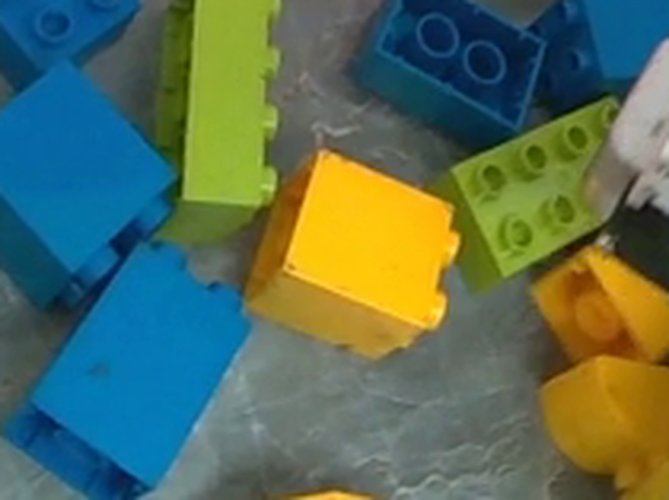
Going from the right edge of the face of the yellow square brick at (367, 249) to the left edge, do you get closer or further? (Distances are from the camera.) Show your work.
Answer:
Normal (right, down, forward): [0.37, -0.26, -0.89]
Result: closer
